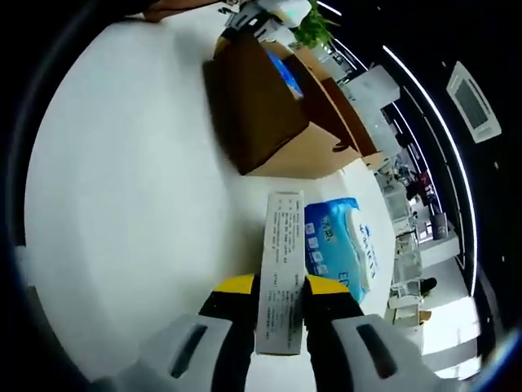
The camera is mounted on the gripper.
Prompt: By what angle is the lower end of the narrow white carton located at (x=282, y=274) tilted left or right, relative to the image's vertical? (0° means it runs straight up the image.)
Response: left by 2 degrees

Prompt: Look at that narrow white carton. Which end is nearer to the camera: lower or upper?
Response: the lower end

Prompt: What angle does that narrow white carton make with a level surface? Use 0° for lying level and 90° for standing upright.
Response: 3 degrees

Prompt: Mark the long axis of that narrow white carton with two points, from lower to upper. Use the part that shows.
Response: (x=278, y=354) and (x=284, y=192)

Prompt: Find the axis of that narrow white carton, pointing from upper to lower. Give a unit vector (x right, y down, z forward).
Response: [-0.09, 0.80, -0.59]

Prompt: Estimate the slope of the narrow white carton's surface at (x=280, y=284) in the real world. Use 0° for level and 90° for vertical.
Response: 39 degrees

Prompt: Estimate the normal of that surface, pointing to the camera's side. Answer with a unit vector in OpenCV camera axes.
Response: [0.01, -0.59, -0.80]

